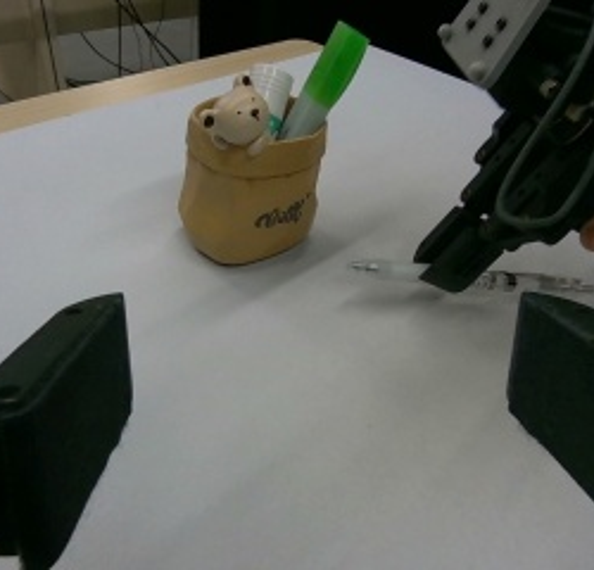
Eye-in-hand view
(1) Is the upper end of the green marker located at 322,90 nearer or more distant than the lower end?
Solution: nearer
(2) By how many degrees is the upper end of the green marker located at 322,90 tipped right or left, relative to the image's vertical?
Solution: right by 32 degrees
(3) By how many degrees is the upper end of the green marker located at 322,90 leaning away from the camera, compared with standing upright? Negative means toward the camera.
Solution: 10
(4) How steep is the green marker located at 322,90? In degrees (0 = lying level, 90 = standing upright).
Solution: 64 degrees
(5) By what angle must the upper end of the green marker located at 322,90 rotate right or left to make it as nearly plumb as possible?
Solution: turn it left by 25 degrees
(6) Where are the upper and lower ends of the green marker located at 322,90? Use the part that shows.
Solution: 358,32 and 288,145
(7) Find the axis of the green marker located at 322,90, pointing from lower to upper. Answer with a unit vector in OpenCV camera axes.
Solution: [0.53, -0.71, -0.47]
